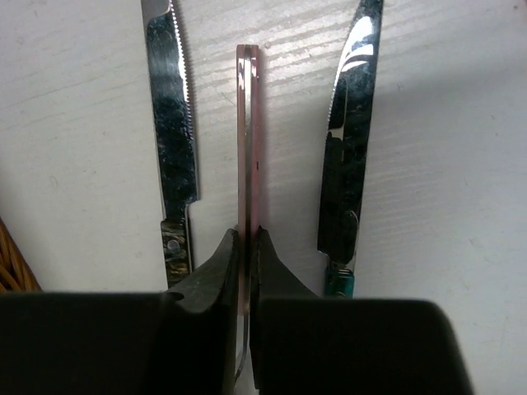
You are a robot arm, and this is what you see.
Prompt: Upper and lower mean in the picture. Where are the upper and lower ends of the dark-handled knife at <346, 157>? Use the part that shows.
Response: <362, 0> and <331, 295>

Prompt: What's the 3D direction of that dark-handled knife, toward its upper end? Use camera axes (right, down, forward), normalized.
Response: (0.04, -0.96, -0.26)

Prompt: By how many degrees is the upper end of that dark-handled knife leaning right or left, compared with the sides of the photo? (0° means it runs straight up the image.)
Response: 6 deg right

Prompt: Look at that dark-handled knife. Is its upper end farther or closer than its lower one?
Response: closer

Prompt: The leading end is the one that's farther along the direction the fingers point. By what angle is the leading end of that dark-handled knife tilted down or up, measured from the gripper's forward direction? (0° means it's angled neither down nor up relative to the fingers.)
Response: 55 deg up

